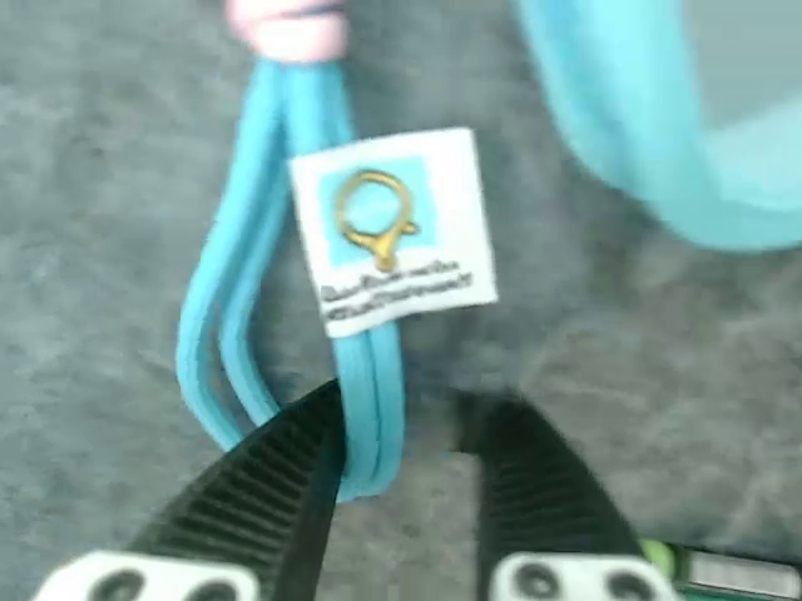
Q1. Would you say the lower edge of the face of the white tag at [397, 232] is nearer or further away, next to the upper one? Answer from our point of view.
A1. further away

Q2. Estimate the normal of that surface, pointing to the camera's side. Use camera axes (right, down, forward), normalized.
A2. (0.10, 0.39, -0.92)

